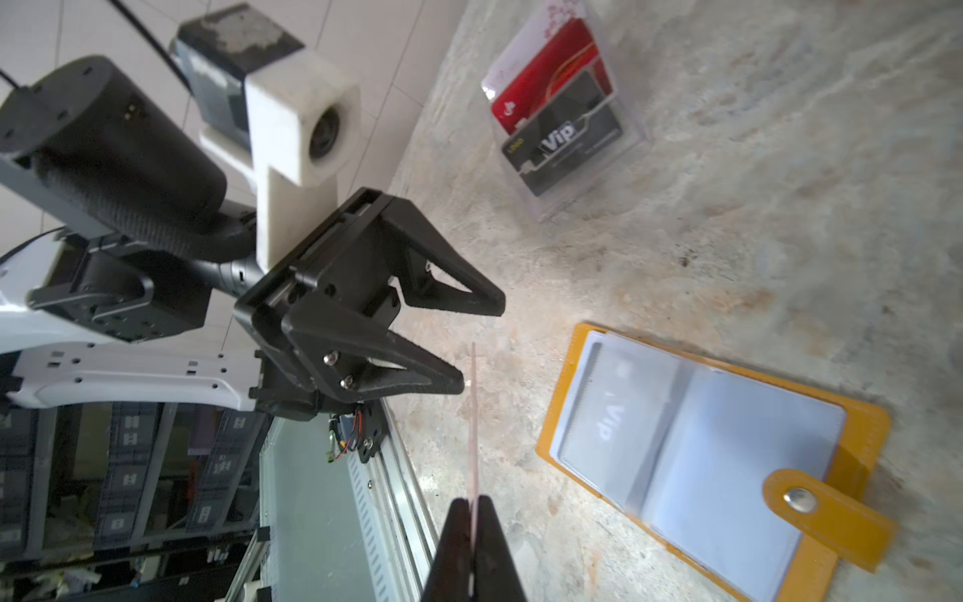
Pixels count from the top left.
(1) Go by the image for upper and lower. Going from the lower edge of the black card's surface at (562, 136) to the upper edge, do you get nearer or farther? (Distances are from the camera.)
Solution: nearer
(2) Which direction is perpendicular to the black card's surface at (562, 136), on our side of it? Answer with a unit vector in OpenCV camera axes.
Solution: (-0.27, 0.68, -0.68)
